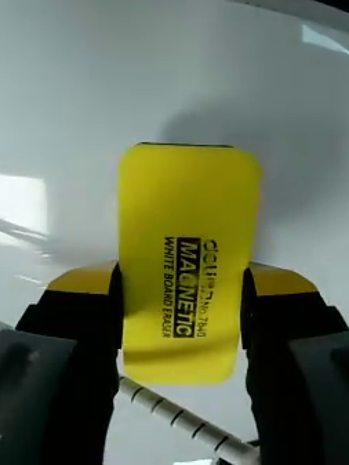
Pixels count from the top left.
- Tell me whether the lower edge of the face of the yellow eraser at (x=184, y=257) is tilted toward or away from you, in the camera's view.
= away from me
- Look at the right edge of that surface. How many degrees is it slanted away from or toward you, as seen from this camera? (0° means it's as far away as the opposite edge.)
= away from me by 3 degrees
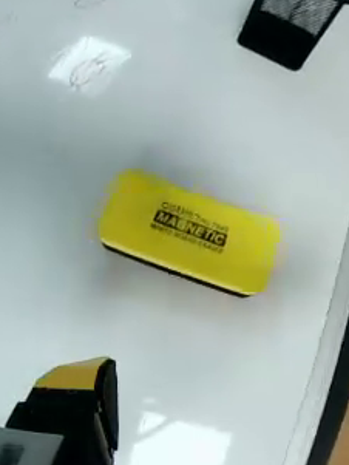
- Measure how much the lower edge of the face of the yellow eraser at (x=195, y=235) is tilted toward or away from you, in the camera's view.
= toward me by 17 degrees
